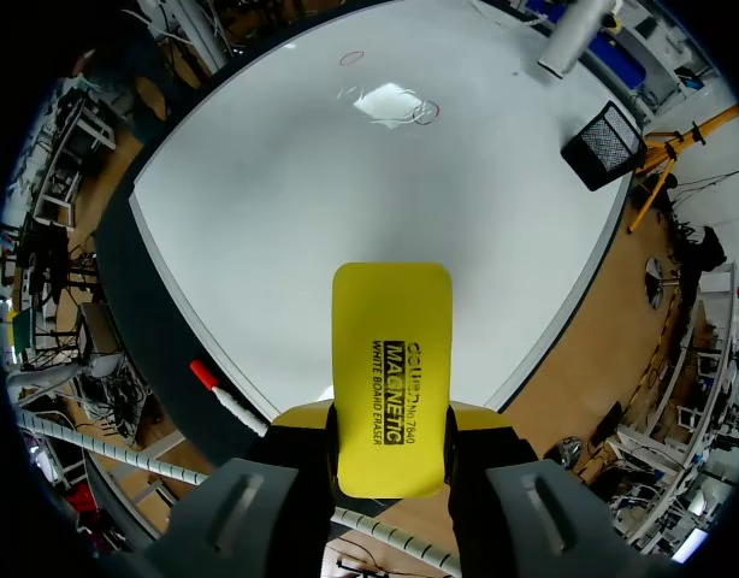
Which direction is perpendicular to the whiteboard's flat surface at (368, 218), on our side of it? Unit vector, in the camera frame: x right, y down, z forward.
x=-0.05, y=-0.07, z=-1.00
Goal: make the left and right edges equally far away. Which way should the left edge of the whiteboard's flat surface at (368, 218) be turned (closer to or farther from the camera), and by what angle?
Turn it 3° closer to the camera.
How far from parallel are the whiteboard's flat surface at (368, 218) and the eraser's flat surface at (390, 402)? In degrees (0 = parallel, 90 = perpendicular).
8°.
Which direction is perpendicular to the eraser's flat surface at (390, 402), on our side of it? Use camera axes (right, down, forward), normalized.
x=-0.02, y=-0.20, z=-0.98
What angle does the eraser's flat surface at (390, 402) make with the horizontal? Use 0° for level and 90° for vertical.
8°.
